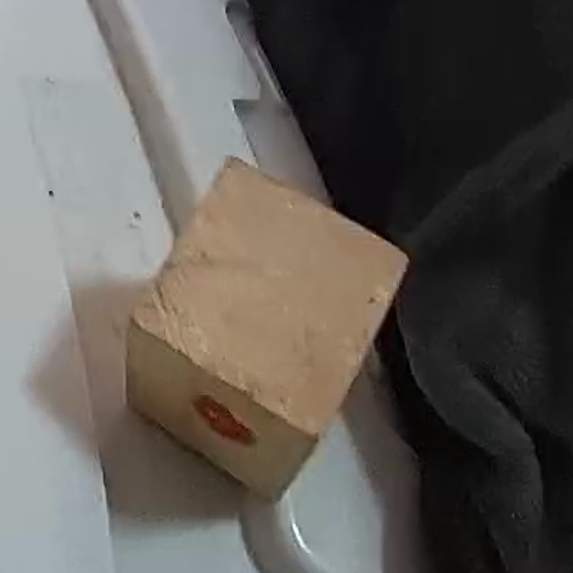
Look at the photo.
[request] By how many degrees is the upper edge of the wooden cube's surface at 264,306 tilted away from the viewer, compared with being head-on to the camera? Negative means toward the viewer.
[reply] 26
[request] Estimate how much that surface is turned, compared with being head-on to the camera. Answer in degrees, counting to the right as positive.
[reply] 10
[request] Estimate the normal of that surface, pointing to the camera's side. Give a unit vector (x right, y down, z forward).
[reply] [0.17, -0.45, -0.88]
